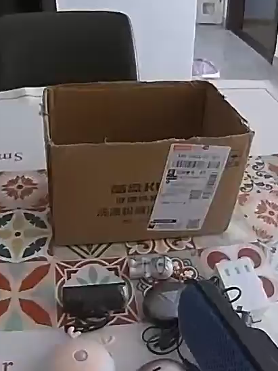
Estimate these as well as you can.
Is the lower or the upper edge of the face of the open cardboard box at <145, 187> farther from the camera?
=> Lower
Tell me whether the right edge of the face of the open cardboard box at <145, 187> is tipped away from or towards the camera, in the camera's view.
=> Away
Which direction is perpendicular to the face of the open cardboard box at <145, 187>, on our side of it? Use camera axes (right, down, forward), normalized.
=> (0.17, 0.63, -0.76)
